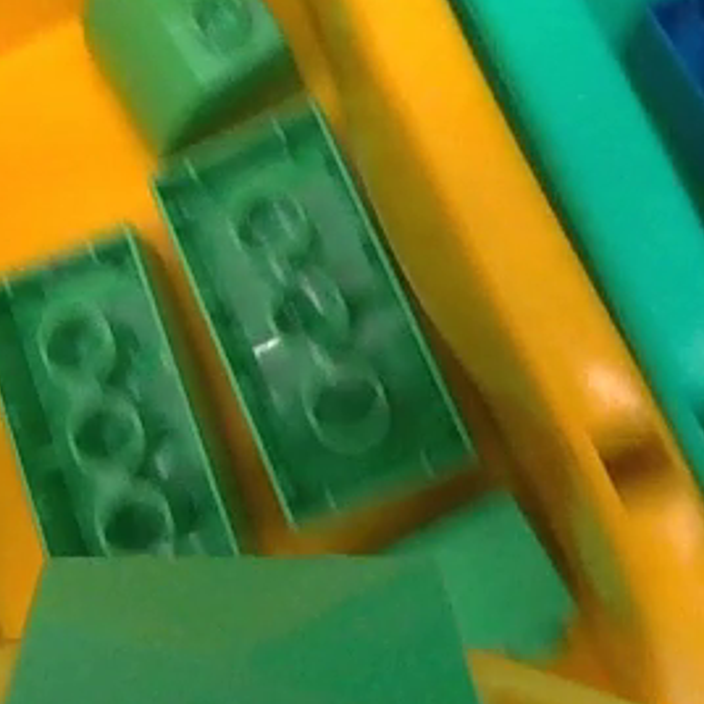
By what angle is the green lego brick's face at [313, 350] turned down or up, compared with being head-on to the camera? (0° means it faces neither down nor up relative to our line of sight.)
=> up by 6°
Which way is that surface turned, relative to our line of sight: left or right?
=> left
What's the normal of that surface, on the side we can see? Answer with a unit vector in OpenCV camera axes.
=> (-0.13, -0.10, -0.99)
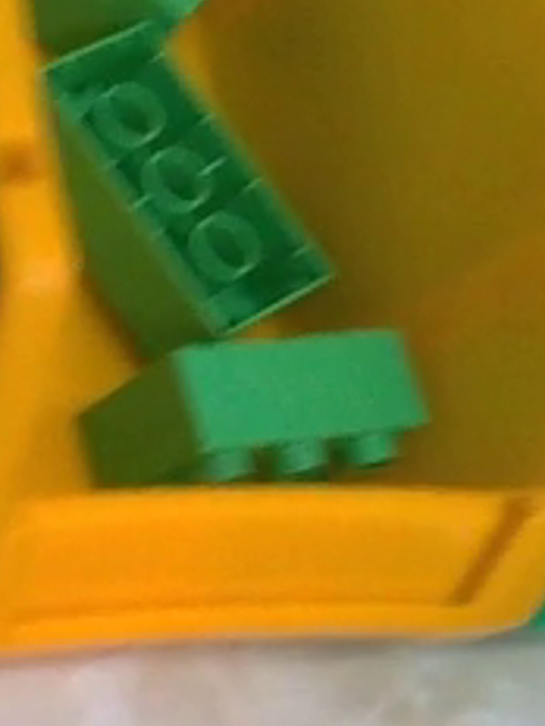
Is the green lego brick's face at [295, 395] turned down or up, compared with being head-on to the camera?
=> up
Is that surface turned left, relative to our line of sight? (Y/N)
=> N
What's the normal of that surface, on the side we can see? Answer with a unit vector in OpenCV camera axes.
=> (0.61, -0.37, -0.70)
